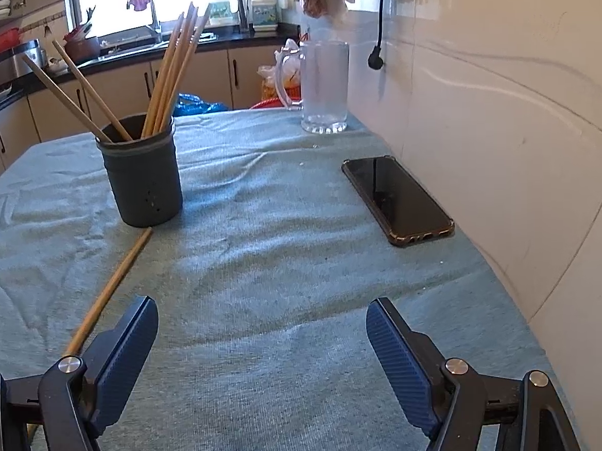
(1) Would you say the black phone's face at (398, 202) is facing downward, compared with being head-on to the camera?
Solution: No.
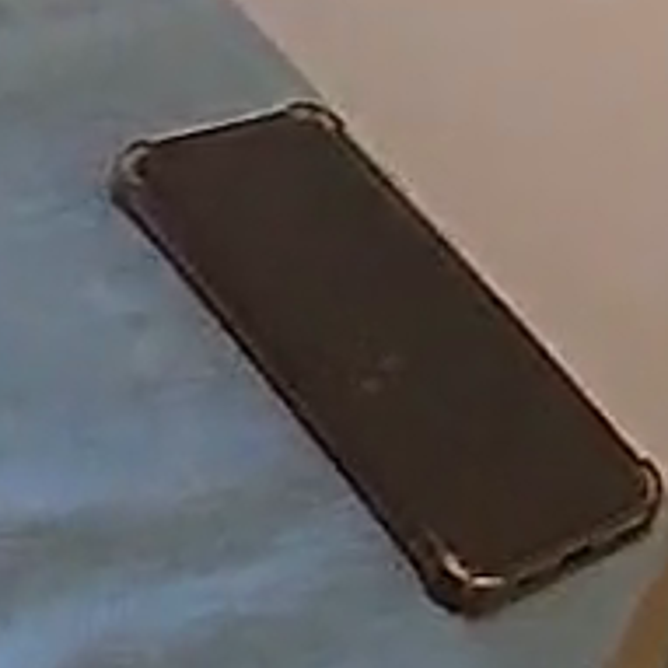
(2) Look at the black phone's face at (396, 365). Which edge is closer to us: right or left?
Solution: The left edge.
